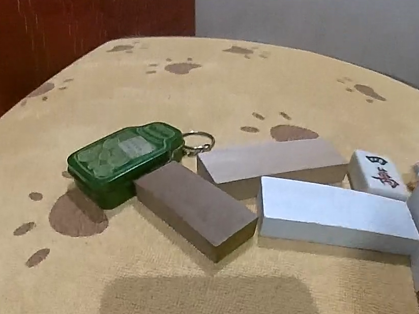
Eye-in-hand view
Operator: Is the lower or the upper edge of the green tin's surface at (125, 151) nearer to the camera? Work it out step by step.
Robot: Normal (right, down, forward): (0.06, -0.81, -0.58)
Result: lower
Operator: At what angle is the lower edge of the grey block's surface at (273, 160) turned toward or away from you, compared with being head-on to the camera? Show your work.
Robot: Normal (right, down, forward): (0.04, -0.81, -0.58)
Result: 55 degrees toward
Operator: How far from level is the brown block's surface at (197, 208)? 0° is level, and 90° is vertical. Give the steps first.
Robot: Normal (right, down, forward): (0.02, -0.81, -0.59)
Up: (0.04, -0.82, -0.57)
Result: 2 degrees
